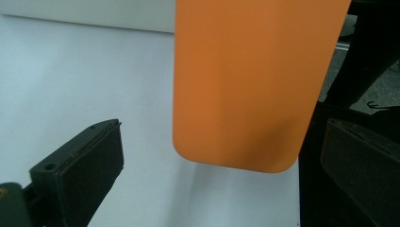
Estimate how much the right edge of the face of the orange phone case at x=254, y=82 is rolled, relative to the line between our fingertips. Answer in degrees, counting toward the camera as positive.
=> 8
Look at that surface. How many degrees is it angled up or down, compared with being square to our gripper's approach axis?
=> Down by 8°.
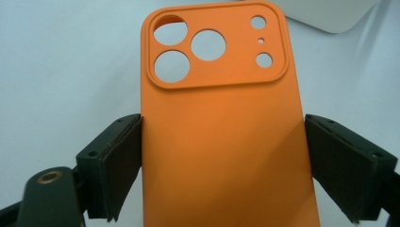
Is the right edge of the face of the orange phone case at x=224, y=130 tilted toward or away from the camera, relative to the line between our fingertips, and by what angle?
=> Toward by 1°.
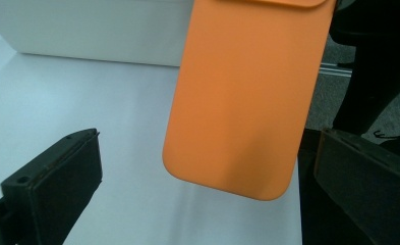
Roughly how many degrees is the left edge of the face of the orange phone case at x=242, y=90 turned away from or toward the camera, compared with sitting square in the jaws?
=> Away by 10°.
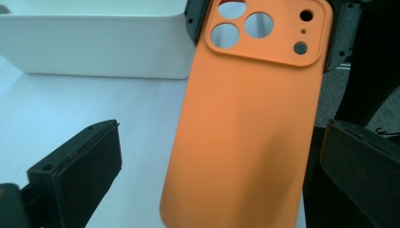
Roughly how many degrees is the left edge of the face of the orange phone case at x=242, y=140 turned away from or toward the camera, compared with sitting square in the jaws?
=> Away by 7°.
